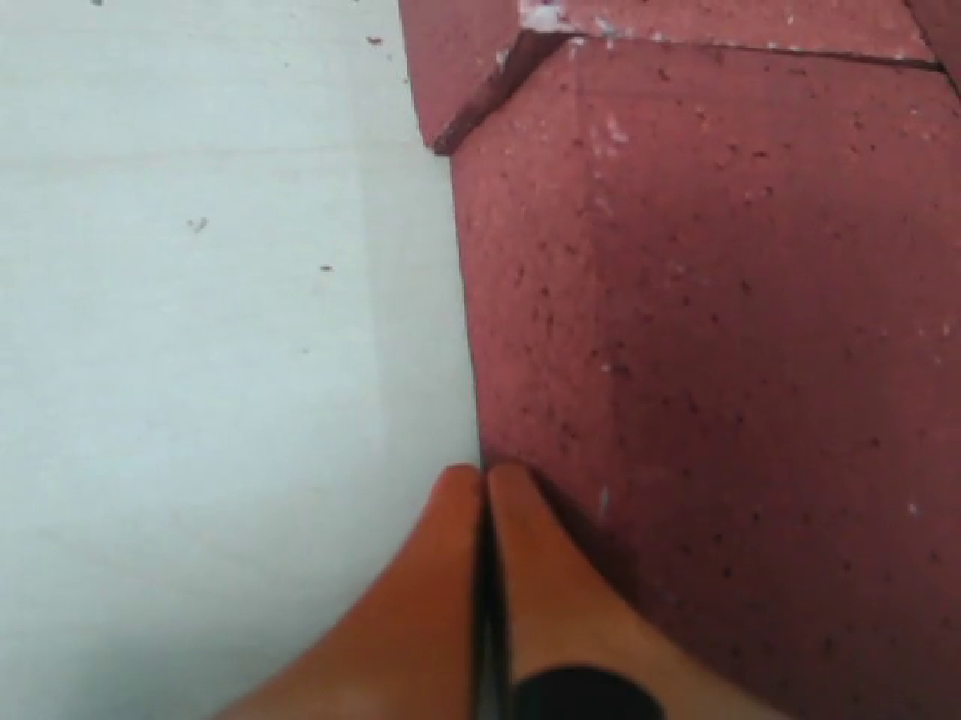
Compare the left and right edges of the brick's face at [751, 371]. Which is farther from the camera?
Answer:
Right
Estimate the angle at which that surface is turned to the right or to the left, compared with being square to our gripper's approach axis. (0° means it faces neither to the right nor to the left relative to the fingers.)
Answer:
24 degrees right
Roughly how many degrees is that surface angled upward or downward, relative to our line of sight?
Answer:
10 degrees up
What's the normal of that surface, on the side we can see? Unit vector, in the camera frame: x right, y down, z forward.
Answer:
(0.36, -0.14, -0.92)
